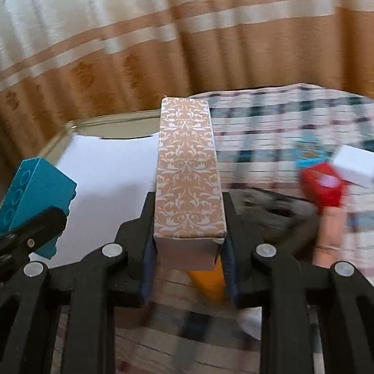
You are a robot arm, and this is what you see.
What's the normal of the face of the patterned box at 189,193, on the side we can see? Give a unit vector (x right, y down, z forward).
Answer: [0.00, -0.53, -0.85]
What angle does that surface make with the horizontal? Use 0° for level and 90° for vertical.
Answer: 21 degrees
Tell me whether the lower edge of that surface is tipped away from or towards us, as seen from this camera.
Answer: towards us
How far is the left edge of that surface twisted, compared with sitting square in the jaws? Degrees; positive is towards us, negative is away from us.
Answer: 0
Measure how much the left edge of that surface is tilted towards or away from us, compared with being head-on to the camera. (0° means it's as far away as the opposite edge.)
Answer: towards us by 1 degree
